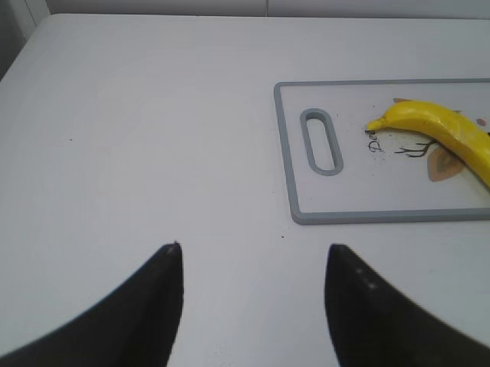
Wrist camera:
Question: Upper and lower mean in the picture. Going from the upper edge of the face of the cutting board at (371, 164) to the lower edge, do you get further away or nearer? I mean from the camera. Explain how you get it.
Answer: Normal (right, down, forward): [0.01, -0.62, -0.79]
Result: nearer

